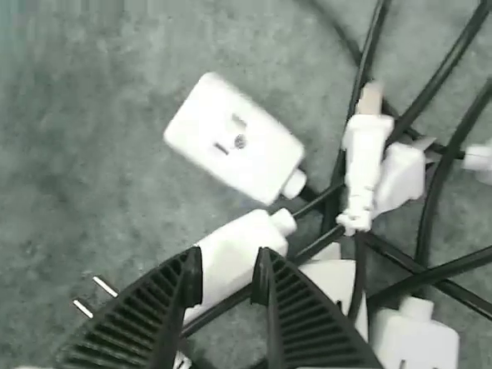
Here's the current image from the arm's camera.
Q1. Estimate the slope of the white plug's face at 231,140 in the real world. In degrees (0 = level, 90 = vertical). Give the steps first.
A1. Normal (right, down, forward): [0.00, 0.00, -1.00]
Up: [0.00, -0.06, -1.00]
Result: 4°

